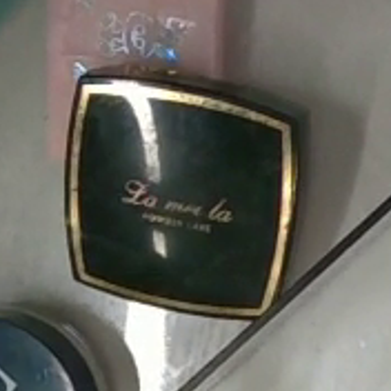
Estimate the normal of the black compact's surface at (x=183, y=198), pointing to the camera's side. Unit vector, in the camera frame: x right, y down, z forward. [-0.29, 0.25, -0.93]
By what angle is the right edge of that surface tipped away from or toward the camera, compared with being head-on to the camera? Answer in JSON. {"direction": "toward", "degrees": 18}
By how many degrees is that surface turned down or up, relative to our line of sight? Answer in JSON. {"direction": "down", "degrees": 15}
